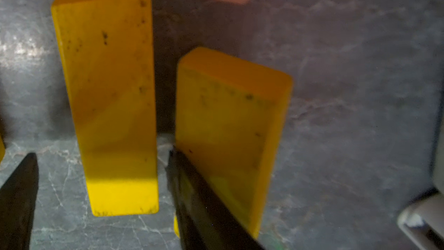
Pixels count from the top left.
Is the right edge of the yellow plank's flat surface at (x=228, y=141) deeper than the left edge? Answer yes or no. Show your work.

Normal (right, down, forward): [-0.44, 0.51, -0.74]
Result: No.

